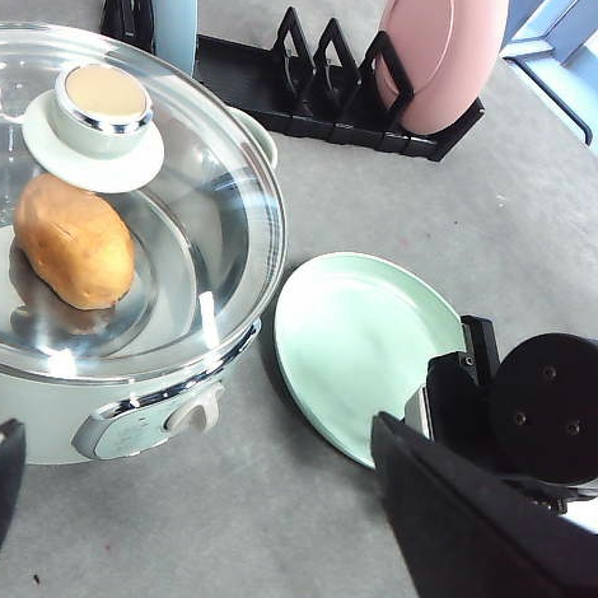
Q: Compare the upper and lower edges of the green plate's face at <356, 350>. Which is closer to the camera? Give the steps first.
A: Normal (right, down, forward): x=0.45, y=-0.52, z=-0.73
Result: lower
